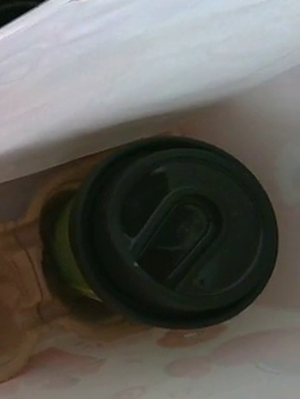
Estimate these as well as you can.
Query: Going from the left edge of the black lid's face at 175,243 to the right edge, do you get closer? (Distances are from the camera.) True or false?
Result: False.
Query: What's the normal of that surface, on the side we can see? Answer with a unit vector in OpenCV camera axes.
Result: [0.30, -0.04, -0.95]
